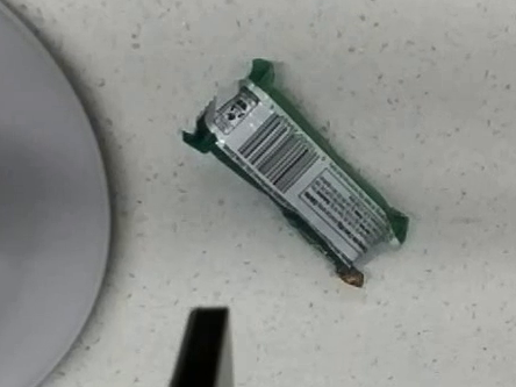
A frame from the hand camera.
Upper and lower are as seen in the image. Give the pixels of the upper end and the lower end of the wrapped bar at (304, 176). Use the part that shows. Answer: (221, 90) and (386, 260)
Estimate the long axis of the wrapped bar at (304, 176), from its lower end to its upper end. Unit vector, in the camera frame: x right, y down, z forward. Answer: [-0.65, -0.63, -0.42]
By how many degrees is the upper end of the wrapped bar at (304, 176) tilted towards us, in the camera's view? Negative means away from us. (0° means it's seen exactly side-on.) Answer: 27
